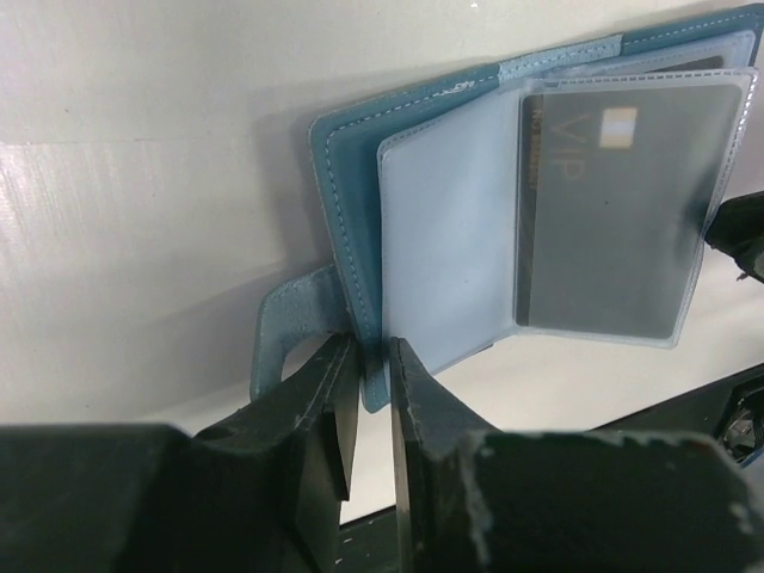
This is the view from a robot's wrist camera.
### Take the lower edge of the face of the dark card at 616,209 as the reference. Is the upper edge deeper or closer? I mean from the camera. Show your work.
Normal (right, down, forward): [-0.26, 0.55, -0.80]
Result: closer

